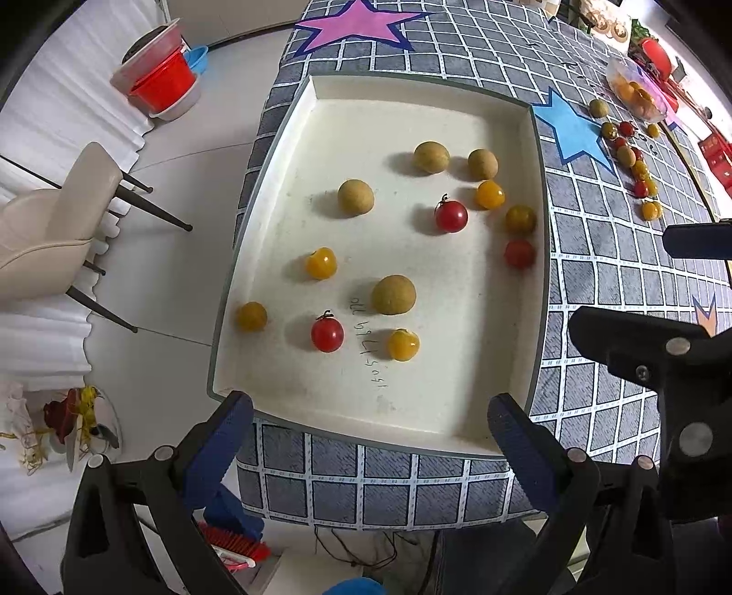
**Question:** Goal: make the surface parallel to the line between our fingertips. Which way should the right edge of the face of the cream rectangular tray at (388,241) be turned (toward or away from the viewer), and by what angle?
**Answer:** Turn it 5 degrees away from the viewer

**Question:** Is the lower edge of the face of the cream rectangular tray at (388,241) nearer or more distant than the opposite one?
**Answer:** Nearer

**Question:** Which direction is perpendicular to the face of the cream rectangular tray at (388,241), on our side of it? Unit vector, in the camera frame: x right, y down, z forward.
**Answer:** [-0.08, -0.16, -0.98]

